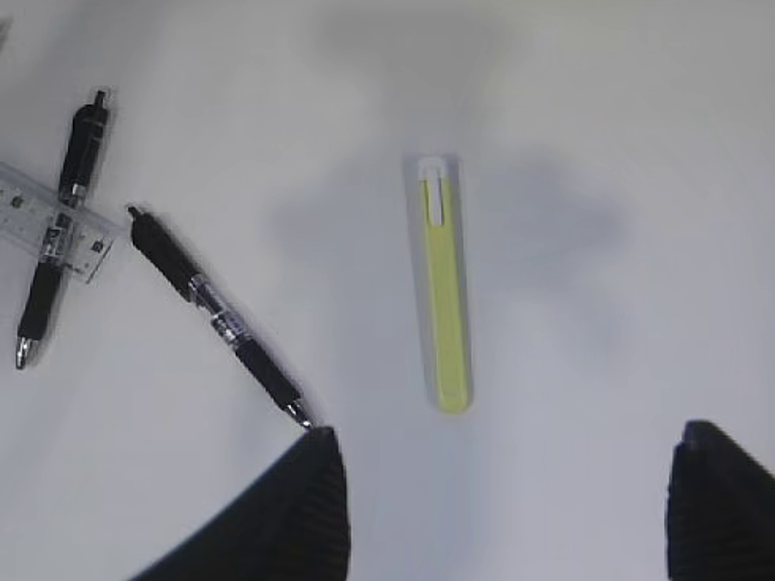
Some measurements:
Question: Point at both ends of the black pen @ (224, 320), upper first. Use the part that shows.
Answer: (128, 208) and (312, 425)

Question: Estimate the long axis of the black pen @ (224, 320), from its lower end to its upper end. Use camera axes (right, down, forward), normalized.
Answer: (-0.64, -0.73, 0.24)

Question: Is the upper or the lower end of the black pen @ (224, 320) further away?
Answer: Upper

